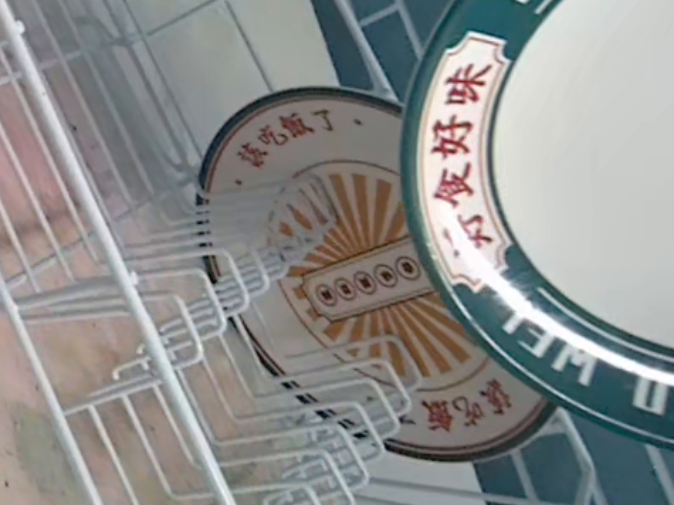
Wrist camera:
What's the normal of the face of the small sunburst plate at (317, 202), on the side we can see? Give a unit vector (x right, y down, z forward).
(-0.38, 0.37, -0.85)

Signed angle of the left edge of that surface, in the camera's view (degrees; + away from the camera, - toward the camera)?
24

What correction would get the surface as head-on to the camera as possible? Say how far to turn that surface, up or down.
turn it up by 21°

